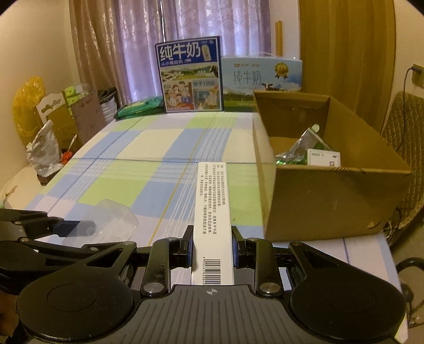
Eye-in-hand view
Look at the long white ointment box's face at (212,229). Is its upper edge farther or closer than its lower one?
Farther
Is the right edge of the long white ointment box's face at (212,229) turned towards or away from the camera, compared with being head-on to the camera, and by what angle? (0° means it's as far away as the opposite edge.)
1 degree towards
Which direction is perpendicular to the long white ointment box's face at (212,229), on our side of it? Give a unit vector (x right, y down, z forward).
(-0.01, -0.74, -0.67)
